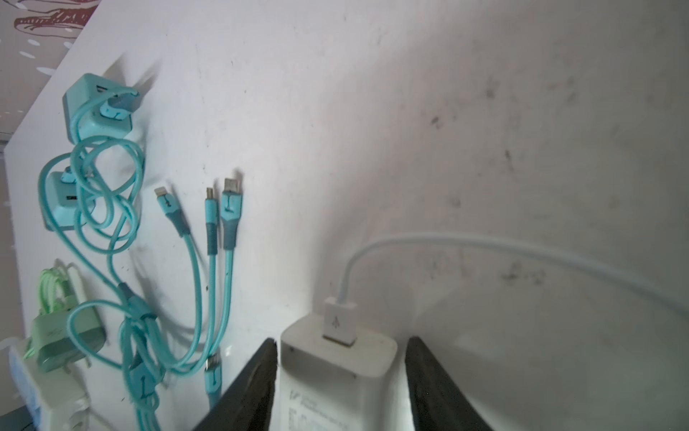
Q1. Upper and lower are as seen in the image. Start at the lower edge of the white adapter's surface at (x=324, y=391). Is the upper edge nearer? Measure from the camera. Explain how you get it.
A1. Normal (right, down, forward): (-0.43, 0.09, -0.90)
Result: yep

